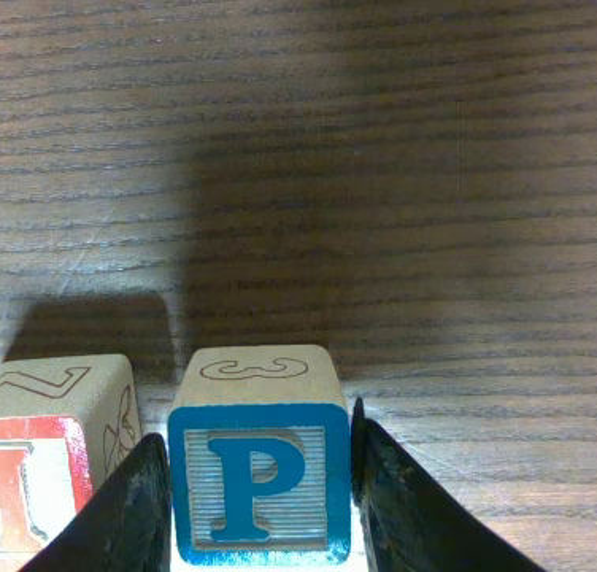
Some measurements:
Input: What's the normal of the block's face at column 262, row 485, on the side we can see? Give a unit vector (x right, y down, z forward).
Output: (0.08, 0.10, -0.99)
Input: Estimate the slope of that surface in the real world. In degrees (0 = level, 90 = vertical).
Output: 5 degrees
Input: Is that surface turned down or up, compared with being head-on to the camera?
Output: Down
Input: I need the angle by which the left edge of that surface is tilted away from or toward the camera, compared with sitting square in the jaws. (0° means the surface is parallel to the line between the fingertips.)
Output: Away from the camera by 1 degree
